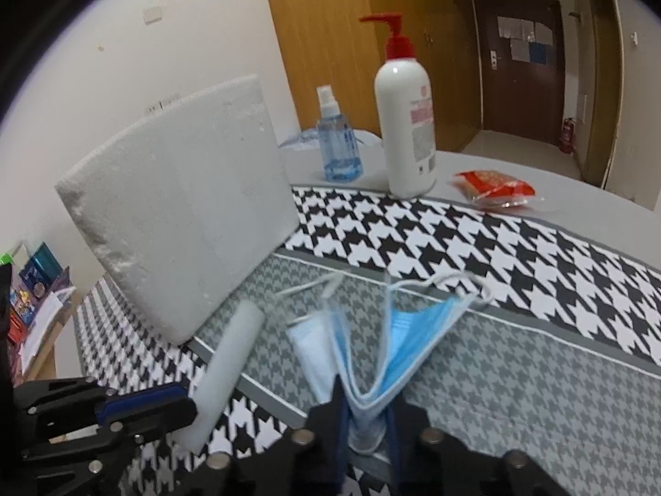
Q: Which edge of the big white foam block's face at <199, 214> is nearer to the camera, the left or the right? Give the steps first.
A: Normal (right, down, forward): x=0.80, y=0.19, z=-0.57
Result: Left
